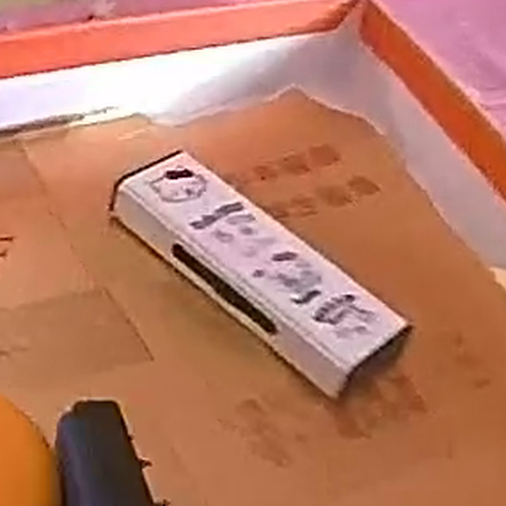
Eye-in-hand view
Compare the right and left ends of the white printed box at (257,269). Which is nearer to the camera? right
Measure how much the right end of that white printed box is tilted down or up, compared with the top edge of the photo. 40 degrees down
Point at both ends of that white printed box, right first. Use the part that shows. (383,375) and (129,164)
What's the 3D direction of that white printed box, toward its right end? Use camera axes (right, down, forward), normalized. x=0.71, y=0.58, z=-0.41
